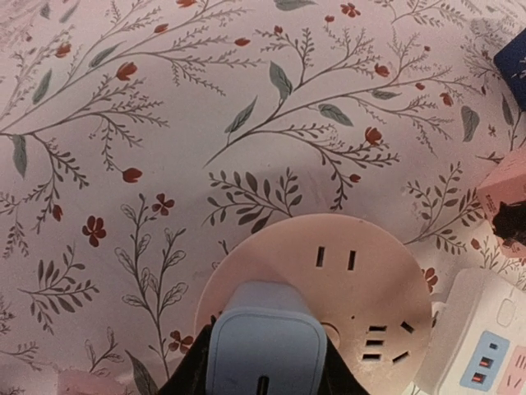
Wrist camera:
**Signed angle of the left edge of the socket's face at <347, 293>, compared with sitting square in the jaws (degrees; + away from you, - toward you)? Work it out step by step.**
Normal (right, down, forward): (-0.01, -0.15, -0.99)
Line between the fingertips: (1.00, 0.00, 0.00)
Result: 1

